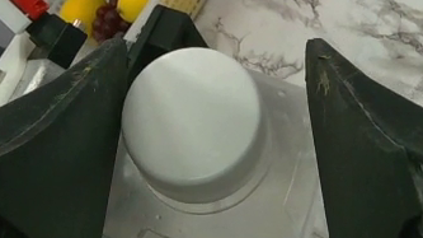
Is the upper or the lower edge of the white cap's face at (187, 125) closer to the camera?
the lower edge
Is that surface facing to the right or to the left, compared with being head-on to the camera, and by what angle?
13° to the left
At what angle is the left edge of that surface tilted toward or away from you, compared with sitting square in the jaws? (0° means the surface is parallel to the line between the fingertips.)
7° away from me
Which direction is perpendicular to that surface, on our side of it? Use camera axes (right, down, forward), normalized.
x=-0.17, y=-0.25, z=-0.95
